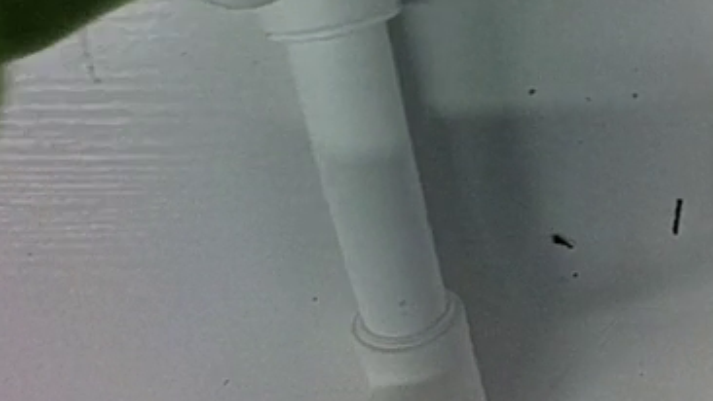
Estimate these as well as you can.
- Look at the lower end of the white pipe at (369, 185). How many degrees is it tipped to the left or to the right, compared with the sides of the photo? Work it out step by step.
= Ends: lower (412, 336); upper (332, 33)
Result: 15 degrees right
